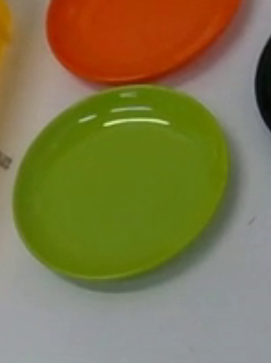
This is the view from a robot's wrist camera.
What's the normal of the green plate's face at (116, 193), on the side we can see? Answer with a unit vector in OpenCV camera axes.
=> x=-0.26, y=-0.53, z=-0.81
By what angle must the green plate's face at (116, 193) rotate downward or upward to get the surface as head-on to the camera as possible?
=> turn it down by 32 degrees
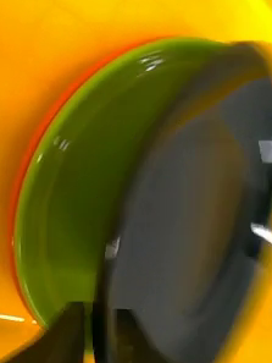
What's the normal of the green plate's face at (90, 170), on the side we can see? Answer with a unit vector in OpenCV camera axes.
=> x=0.60, y=0.33, z=-0.73
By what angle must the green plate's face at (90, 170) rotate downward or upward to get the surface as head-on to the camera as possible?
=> turn it up by 22 degrees
